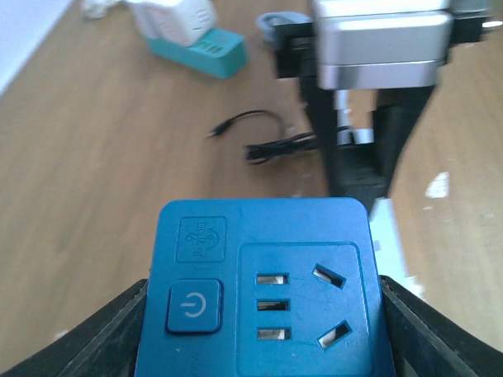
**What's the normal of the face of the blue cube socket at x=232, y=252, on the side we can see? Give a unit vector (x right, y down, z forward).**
[-0.03, -0.46, -0.89]

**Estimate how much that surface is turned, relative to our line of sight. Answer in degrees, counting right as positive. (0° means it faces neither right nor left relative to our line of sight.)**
-5

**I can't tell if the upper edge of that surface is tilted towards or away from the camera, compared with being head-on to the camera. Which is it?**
Away.

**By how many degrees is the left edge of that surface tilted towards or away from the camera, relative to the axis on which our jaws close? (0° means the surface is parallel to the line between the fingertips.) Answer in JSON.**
{"direction": "towards", "degrees": 1}

